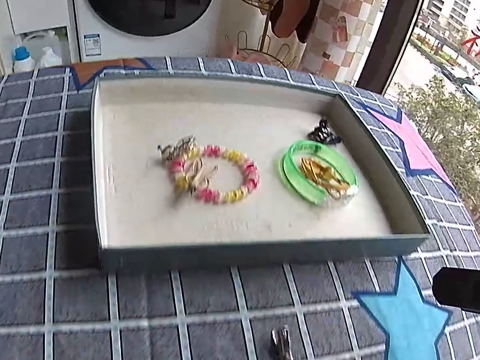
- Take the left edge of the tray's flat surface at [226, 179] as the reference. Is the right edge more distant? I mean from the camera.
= yes
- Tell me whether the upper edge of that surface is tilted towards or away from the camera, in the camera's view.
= away from the camera
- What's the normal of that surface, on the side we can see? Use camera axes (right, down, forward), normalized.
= (0.25, -0.69, -0.68)
